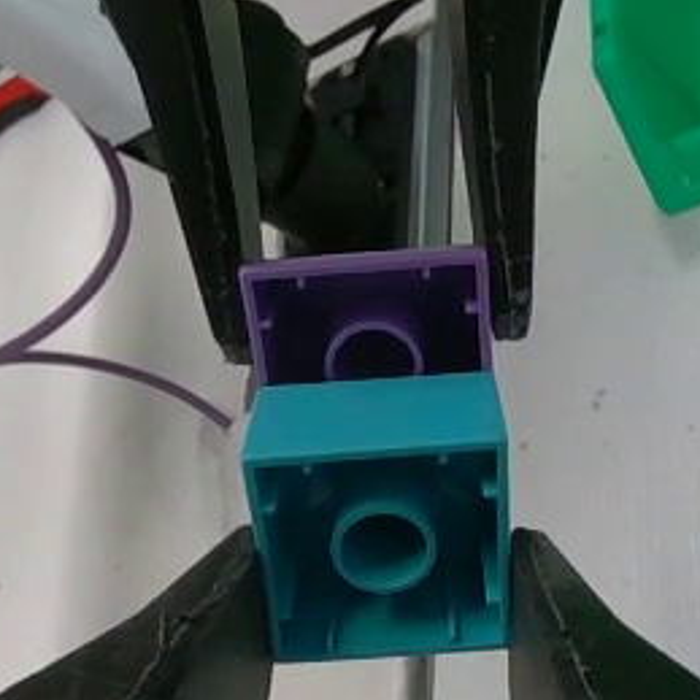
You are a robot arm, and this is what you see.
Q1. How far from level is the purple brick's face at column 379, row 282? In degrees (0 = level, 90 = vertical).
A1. 67°

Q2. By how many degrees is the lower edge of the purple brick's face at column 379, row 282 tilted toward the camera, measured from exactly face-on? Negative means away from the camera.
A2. -31

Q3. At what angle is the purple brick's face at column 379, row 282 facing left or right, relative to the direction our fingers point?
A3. 1° right

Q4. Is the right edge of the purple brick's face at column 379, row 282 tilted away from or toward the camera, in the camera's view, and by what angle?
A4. 2° toward the camera

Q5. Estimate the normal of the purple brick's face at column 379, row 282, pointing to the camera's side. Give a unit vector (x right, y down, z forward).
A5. x=-0.06, y=0.57, z=-0.82

